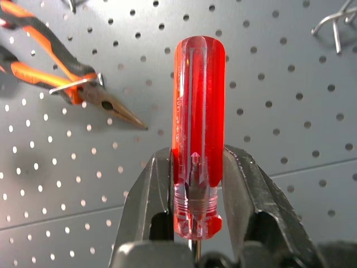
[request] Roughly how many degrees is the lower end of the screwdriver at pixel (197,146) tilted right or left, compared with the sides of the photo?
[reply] left by 1°
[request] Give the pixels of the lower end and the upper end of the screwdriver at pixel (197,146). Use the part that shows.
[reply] (194,260) and (200,36)
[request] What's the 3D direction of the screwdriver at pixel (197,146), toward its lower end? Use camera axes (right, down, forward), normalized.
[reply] x=-0.03, y=1.00, z=-0.04
